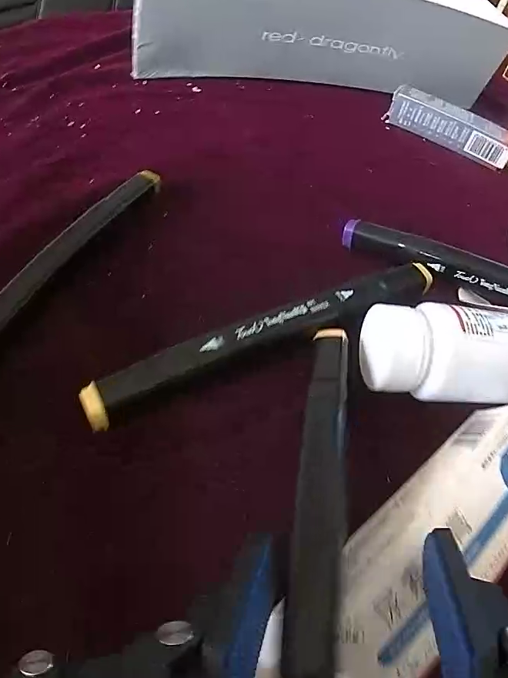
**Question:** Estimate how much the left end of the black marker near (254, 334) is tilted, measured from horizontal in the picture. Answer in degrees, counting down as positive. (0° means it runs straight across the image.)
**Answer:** 21

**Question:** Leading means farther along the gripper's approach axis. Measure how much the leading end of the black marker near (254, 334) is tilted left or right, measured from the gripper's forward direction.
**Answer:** 57° right

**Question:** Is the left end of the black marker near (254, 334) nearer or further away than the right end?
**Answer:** nearer

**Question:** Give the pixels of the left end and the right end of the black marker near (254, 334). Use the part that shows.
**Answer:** (82, 407) and (432, 273)

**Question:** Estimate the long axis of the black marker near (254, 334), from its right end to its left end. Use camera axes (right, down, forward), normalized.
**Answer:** x=-0.87, y=0.33, z=-0.35

